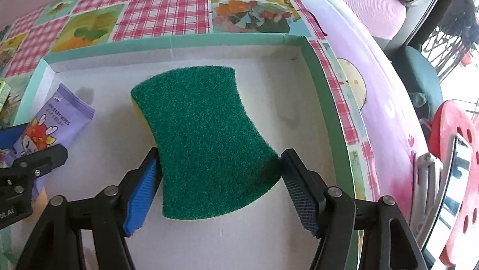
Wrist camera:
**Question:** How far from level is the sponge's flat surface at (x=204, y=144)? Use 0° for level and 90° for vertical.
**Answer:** 10°

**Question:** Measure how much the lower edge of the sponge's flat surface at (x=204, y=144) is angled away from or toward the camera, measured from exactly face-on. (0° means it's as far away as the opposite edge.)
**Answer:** 19° toward the camera

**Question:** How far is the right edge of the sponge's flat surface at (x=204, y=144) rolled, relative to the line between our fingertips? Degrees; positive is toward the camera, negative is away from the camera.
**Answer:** -9

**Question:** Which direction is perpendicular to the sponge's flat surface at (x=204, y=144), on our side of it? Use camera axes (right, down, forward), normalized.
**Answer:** [0.25, -0.37, -0.89]

